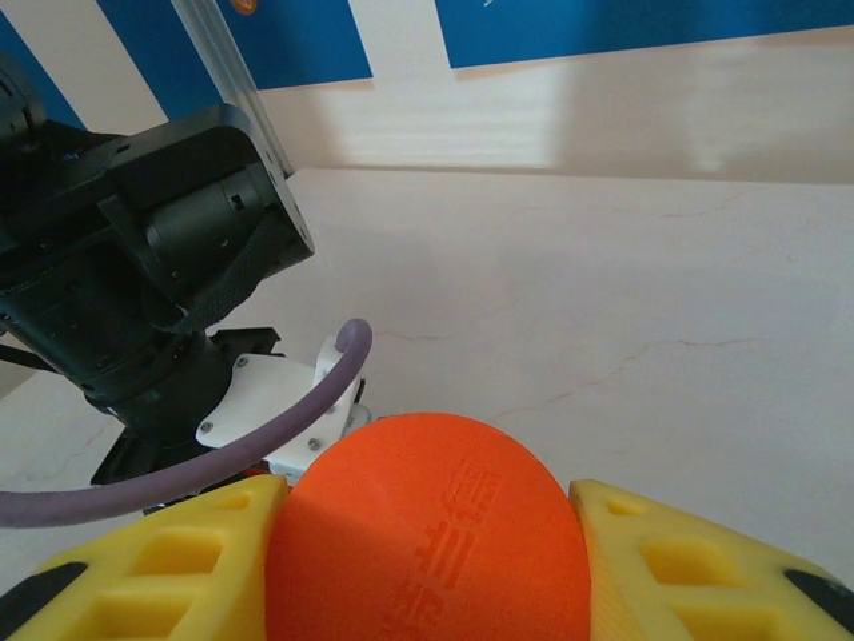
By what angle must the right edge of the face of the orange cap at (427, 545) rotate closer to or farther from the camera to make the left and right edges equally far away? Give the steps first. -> Normal (right, down, forward): (0.04, -0.52, -0.85)
Result: Turn it 2 degrees closer to the camera.
